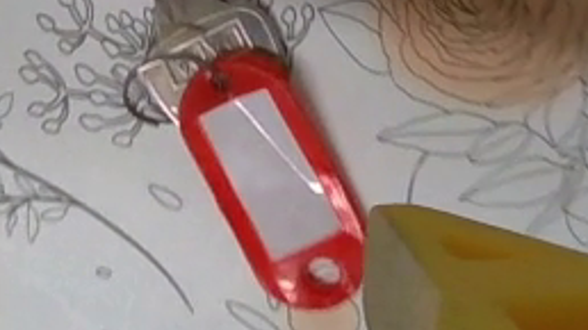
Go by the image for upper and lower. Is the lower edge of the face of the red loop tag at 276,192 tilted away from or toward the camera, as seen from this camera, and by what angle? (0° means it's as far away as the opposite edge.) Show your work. Normal (right, down, forward): (0.01, 0.38, -0.93)
Result: Away by 24°
